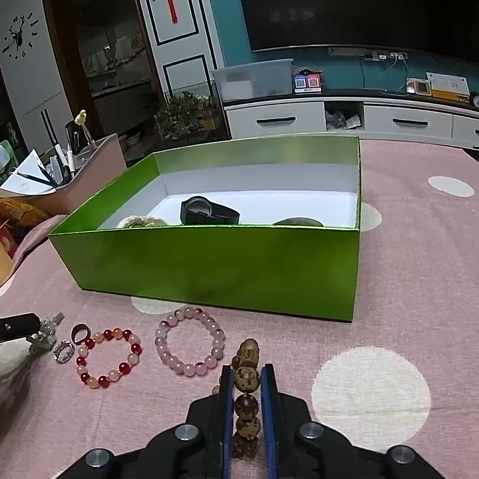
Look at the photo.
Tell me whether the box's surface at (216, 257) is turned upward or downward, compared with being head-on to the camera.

Down.

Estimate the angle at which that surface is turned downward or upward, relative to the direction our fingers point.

Down by 34°.

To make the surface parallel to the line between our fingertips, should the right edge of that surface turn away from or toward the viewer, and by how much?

Turn it away from the viewer by 17°.

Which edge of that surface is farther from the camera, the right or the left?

Left.

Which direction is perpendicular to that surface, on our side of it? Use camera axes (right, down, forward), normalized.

[-0.32, 0.58, -0.75]

